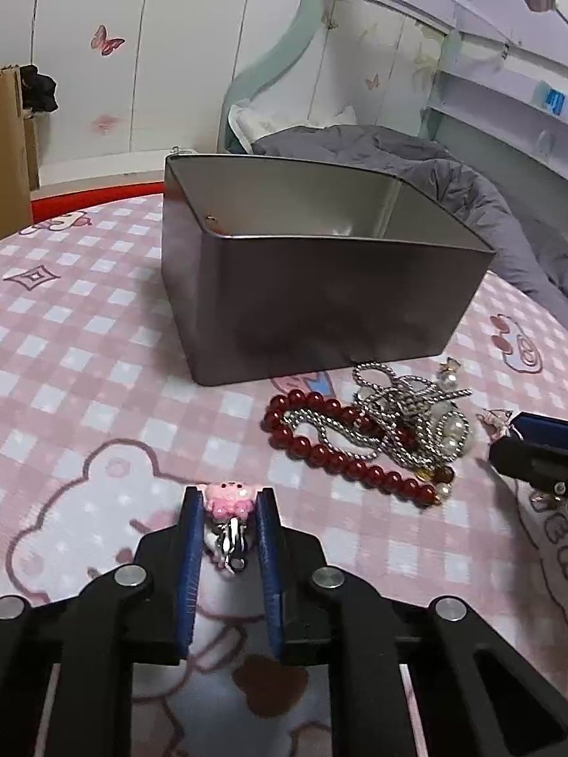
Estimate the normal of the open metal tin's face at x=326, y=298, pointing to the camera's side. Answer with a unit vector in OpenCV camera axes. x=0.36, y=0.72, z=-0.59
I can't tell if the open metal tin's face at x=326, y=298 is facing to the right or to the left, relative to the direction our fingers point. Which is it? right
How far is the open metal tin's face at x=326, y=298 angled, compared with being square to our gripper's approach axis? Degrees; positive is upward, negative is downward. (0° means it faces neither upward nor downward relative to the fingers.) -37
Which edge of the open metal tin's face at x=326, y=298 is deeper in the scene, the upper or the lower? lower
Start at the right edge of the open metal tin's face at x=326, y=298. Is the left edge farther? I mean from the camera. no
